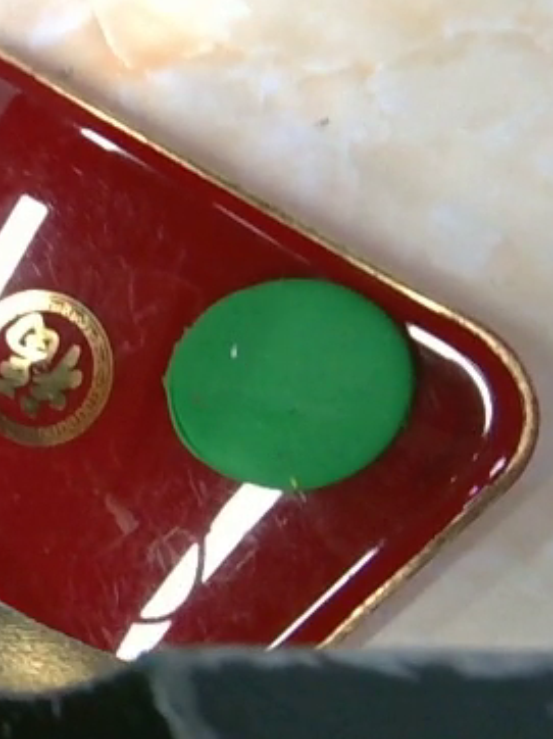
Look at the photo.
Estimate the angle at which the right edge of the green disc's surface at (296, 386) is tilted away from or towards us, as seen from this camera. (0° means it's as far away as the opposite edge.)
towards us by 15°
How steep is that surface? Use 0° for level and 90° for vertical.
2°
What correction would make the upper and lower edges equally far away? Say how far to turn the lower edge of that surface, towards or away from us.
0°
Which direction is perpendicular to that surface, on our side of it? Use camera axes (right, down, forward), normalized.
(-0.27, -0.02, -0.96)
